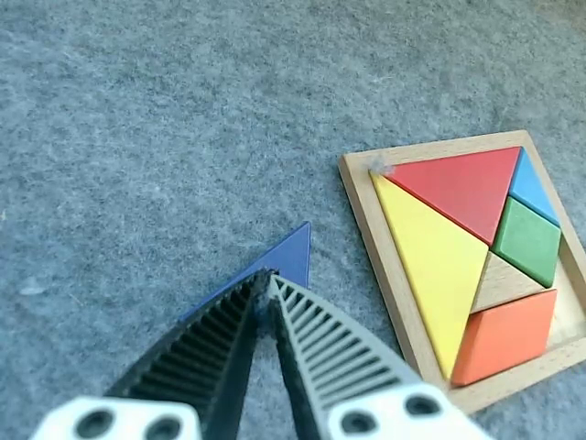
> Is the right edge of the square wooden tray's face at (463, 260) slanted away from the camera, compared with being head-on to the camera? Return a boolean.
true
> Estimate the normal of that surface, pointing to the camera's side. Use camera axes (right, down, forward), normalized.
(0.26, -0.30, -0.92)
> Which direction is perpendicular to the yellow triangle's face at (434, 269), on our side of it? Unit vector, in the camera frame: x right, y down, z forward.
(0.27, -0.31, -0.91)
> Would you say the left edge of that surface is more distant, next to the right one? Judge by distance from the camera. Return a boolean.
false
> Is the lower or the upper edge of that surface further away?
upper
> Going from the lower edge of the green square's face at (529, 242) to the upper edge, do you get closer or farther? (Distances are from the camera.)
farther
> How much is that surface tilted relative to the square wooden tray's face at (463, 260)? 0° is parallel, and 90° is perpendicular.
3 degrees
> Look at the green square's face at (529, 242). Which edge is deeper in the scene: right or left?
right
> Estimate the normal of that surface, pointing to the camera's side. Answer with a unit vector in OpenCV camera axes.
(0.30, -0.32, -0.90)
